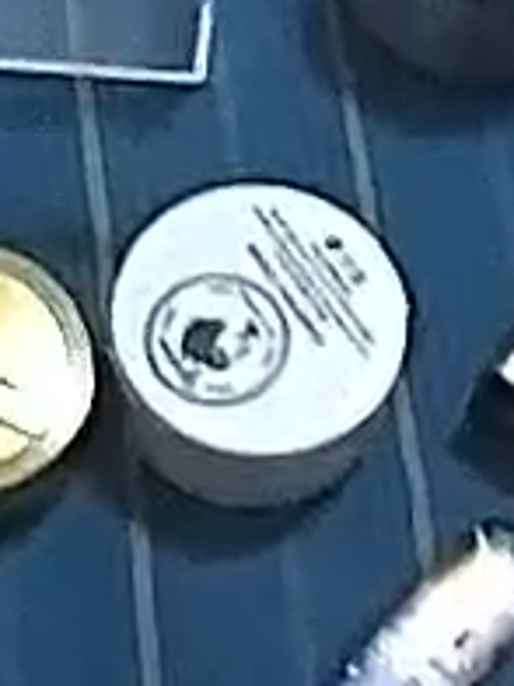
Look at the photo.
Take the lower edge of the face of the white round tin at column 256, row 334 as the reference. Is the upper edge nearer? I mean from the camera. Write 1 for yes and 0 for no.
0

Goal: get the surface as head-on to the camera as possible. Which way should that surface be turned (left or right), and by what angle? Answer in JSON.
{"turn": "left", "degrees": 3}

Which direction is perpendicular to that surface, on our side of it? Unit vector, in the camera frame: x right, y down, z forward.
[0.05, -0.39, -0.92]

